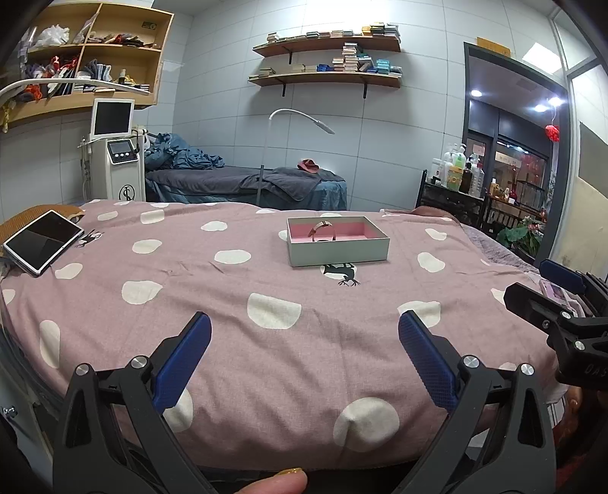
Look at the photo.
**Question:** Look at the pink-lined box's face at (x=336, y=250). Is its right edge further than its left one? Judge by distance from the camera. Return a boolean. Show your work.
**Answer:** Normal (right, down, forward): [0.13, 0.40, -0.91]
Result: True

